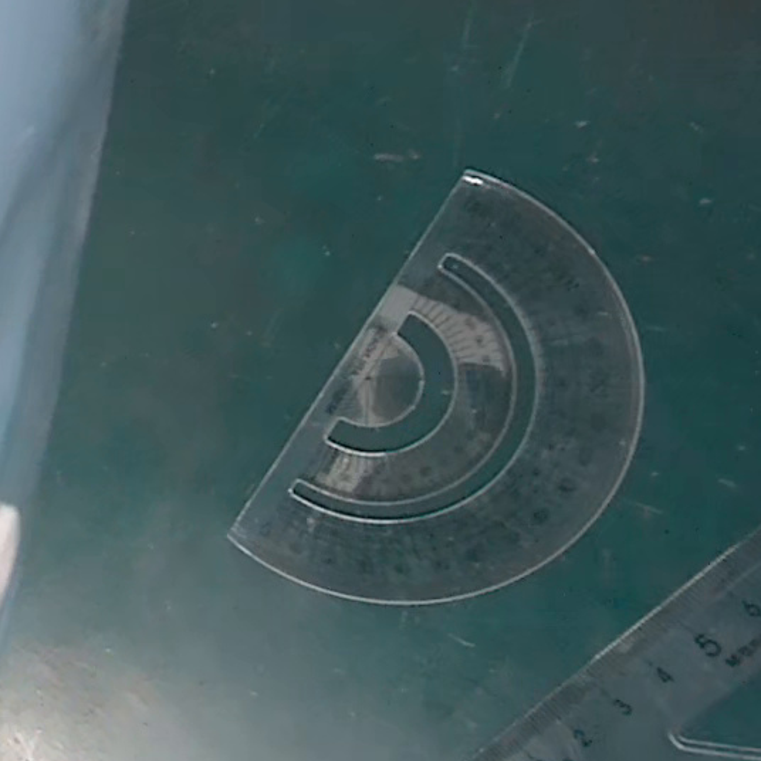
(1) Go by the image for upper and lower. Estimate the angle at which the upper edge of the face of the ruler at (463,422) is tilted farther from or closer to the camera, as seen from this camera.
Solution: 0°
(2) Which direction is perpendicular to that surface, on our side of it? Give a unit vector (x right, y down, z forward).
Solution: x=-0.02, y=-0.03, z=-1.00
